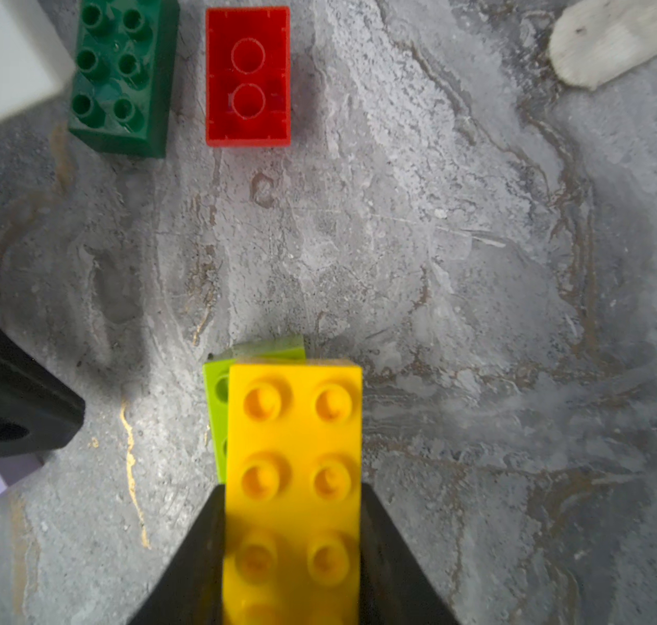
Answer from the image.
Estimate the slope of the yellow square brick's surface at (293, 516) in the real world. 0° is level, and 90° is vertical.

8°

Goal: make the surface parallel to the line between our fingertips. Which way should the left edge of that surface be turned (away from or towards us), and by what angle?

0°

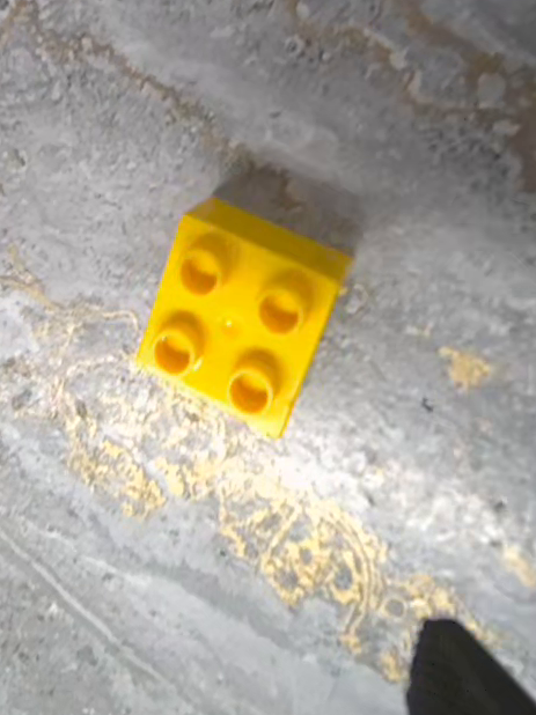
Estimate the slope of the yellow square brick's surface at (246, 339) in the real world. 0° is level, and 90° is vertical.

2°

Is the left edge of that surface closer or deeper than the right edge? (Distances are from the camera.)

deeper

